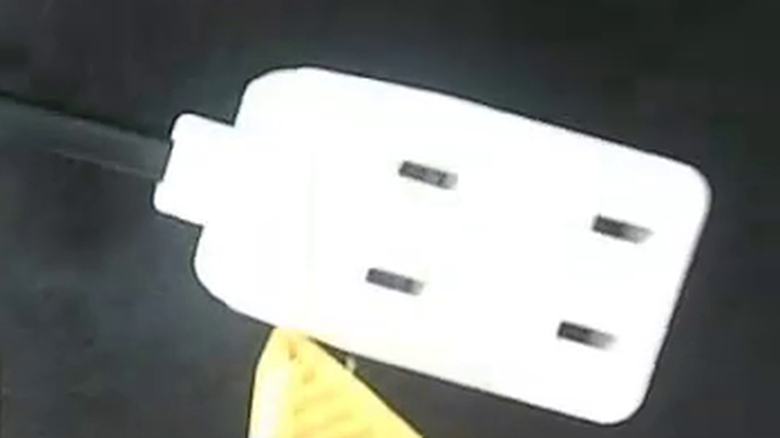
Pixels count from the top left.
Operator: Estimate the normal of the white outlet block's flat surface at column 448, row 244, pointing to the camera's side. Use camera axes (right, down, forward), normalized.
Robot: x=0.11, y=0.28, z=-0.95
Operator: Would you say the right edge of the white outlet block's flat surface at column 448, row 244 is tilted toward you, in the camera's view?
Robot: no
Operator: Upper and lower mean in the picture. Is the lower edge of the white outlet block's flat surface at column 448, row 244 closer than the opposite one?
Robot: no
